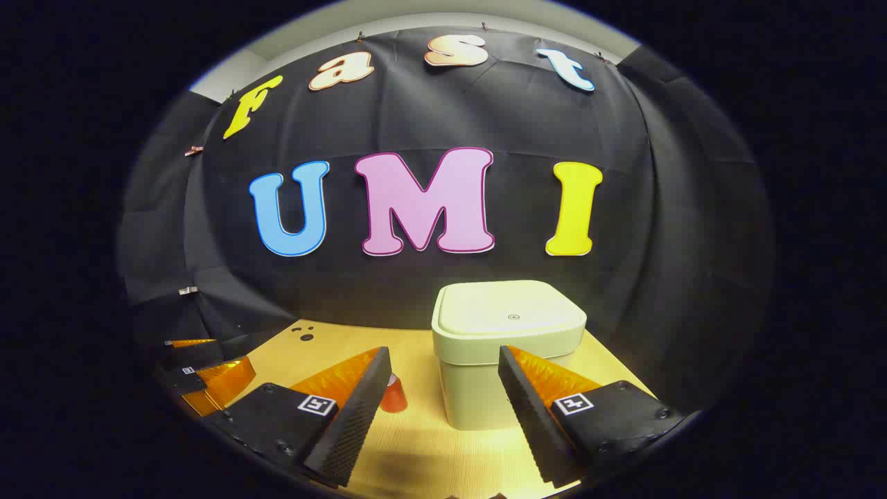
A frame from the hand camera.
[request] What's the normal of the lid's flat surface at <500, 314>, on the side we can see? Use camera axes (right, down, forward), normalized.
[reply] (-0.06, -0.98, -0.17)
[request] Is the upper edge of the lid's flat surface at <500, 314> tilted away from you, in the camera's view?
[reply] yes
